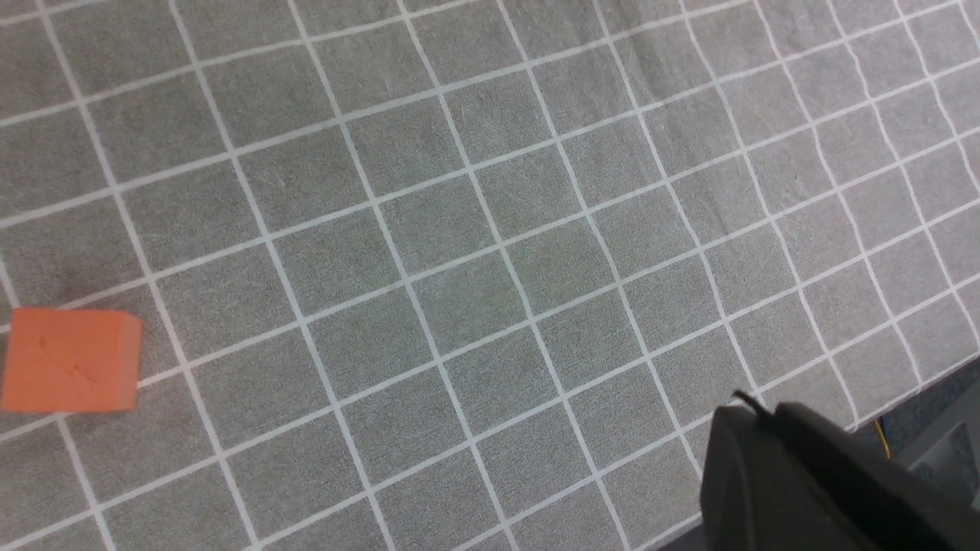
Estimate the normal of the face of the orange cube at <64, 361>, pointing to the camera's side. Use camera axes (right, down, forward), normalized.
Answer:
x=0.25, y=-0.14, z=-0.96
